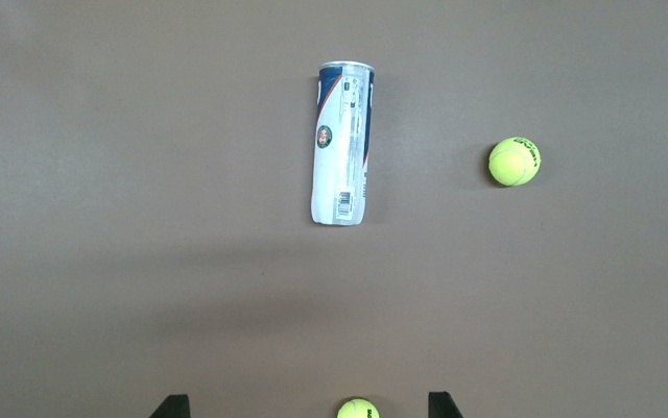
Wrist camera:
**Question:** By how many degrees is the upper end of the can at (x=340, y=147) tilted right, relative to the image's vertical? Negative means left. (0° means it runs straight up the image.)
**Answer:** 2

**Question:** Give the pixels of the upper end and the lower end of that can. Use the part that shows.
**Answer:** (x=344, y=62) and (x=337, y=225)

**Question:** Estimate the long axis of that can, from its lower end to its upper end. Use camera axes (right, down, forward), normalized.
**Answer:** x=0.04, y=-0.99, z=-0.10

